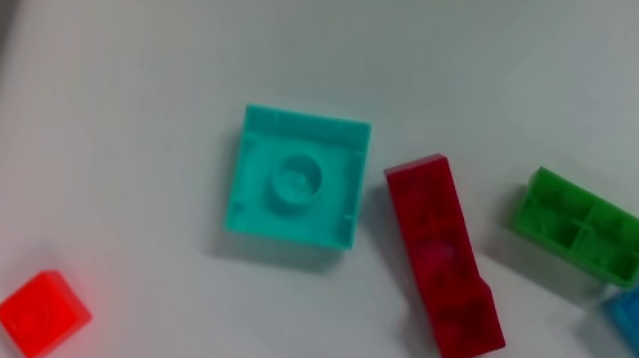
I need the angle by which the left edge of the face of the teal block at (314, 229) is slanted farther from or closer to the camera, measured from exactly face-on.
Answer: 7 degrees farther from the camera
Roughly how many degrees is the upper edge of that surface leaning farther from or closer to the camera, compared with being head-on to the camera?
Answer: 5 degrees farther from the camera
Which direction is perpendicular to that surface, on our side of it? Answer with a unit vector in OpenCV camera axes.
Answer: [-0.12, -0.16, -0.98]
